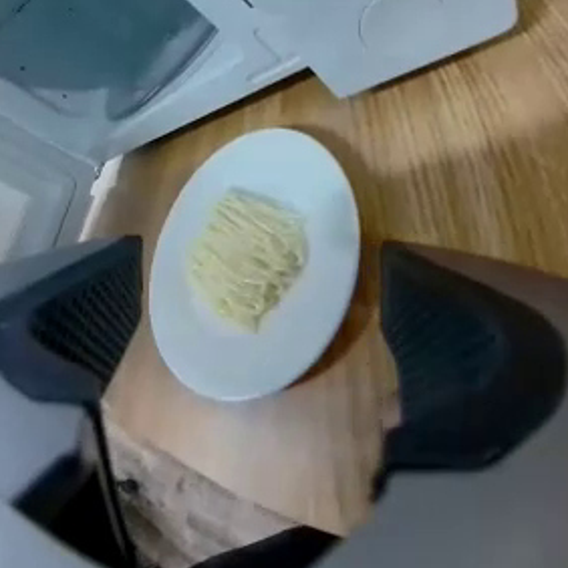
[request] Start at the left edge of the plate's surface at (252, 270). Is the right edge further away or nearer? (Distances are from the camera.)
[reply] Nearer
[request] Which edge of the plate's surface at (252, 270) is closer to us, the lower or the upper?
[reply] The lower edge
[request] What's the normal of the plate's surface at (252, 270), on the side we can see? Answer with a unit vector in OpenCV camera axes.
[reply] [-0.58, -0.09, -0.81]
